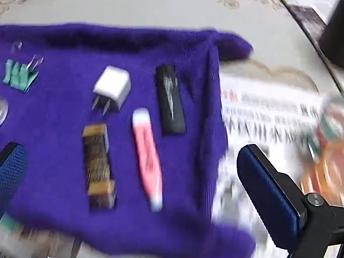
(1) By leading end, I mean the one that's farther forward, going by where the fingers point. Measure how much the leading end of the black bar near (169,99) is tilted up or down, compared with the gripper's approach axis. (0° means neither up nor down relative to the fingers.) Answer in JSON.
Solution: {"direction": "up", "degrees": 36}
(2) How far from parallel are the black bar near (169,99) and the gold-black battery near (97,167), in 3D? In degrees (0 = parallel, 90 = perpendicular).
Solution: 6°
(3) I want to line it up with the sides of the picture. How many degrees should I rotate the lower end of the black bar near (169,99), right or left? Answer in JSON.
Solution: {"turn": "left", "degrees": 9}
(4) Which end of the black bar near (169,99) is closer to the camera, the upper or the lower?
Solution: lower
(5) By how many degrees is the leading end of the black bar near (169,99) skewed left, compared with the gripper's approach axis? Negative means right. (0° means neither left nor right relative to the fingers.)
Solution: 4
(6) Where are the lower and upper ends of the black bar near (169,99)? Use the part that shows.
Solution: (175,135) and (163,64)
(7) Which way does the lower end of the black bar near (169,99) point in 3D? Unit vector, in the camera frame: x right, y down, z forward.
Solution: x=0.14, y=0.89, z=-0.43
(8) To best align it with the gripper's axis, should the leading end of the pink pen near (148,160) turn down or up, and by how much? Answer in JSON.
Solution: {"turn": "down", "degrees": 35}
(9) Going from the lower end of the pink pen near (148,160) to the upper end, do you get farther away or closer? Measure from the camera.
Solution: farther away
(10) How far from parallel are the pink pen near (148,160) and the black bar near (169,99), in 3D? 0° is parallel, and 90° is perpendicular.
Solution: 6°
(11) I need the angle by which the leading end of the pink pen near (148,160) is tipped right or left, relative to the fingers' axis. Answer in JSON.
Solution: {"direction": "left", "degrees": 11}
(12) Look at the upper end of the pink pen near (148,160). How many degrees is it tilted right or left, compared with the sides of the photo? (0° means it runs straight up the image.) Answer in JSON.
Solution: {"direction": "left", "degrees": 12}
